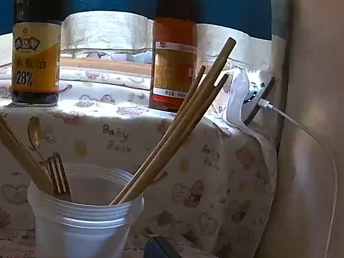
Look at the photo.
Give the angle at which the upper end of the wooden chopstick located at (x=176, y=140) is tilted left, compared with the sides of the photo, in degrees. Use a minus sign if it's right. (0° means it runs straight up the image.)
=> -37
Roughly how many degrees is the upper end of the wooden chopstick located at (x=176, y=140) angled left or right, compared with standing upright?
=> right by 30°
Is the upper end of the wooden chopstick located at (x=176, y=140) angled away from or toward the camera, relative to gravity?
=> away
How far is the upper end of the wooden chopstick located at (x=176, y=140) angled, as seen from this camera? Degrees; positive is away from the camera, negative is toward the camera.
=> 7
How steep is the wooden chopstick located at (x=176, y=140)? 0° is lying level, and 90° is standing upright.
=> 57°
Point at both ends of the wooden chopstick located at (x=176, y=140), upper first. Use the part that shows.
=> (x=224, y=72) and (x=122, y=205)
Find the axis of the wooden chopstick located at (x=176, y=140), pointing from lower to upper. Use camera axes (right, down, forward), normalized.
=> [0.62, -0.78, 0.13]
